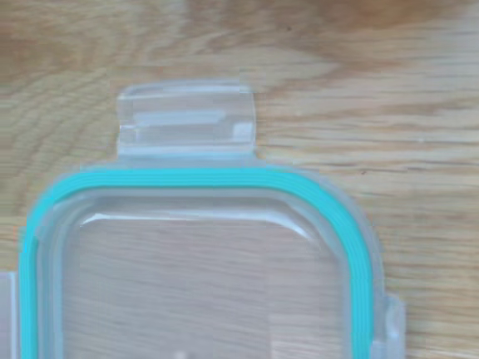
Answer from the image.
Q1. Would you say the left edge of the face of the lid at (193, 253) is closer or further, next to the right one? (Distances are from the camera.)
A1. further

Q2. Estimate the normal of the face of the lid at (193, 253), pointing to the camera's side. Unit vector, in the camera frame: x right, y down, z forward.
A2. x=-0.33, y=0.04, z=-0.94

